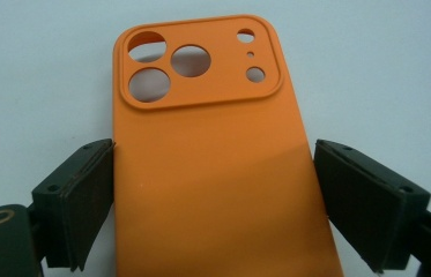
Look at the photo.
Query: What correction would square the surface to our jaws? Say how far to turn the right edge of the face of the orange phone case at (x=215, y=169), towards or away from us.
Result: Turn it away from us by 1°.
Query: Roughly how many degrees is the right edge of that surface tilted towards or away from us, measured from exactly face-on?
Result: Away by 6°.
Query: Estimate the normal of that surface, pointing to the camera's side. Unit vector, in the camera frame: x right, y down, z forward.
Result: (0.10, -0.24, -0.97)
